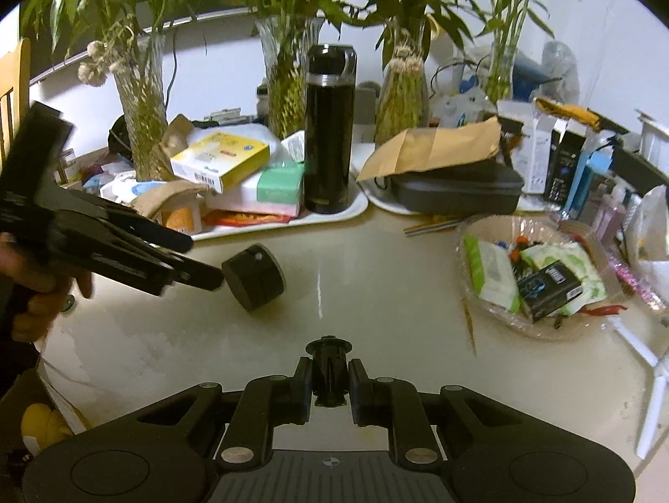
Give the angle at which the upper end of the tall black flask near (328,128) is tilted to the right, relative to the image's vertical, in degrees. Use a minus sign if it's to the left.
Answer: 4
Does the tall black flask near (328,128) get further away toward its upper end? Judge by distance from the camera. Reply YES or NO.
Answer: NO
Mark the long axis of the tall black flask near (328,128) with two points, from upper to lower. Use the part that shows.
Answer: (334,44) and (323,213)
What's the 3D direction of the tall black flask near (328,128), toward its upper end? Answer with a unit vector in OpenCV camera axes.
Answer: x=0.07, y=-0.79, z=-0.61
